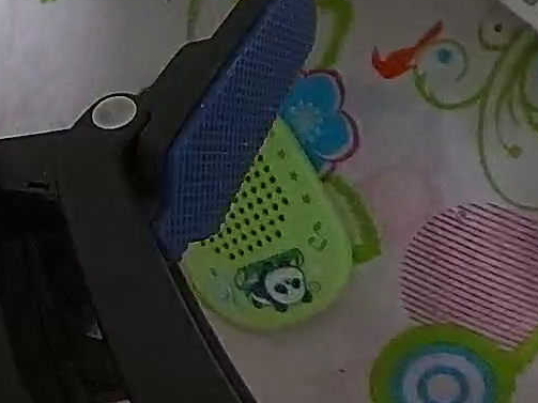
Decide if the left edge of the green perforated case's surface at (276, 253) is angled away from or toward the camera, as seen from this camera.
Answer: away
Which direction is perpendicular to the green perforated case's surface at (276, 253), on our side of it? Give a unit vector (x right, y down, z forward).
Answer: x=-0.43, y=0.06, z=-0.90
